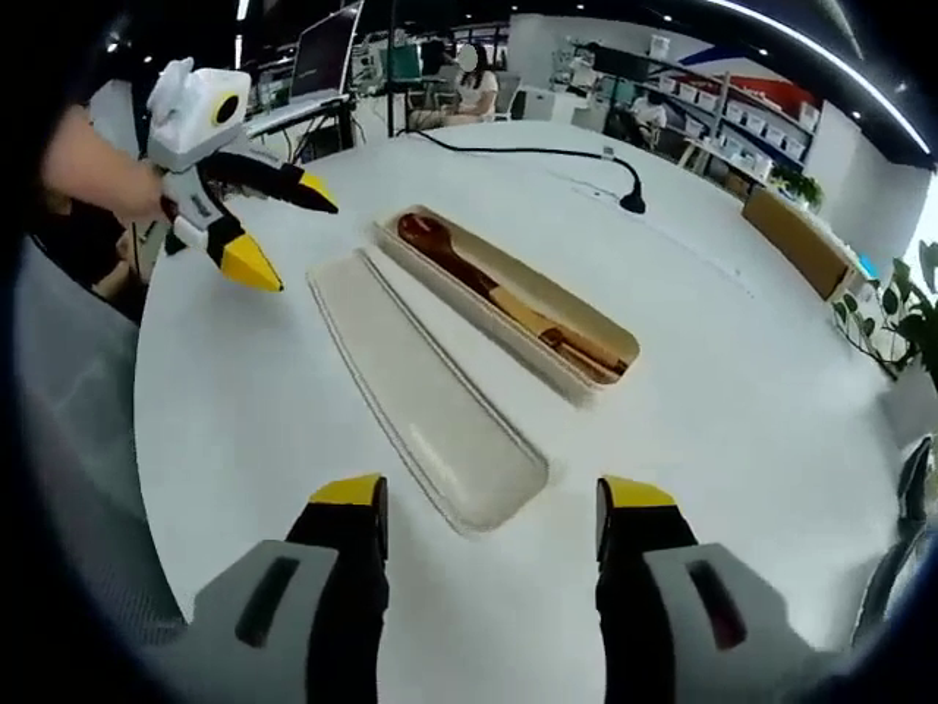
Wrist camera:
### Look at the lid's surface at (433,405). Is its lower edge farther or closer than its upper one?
Closer.

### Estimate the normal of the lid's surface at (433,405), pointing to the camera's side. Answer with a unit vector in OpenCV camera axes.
[0.02, -0.62, -0.79]

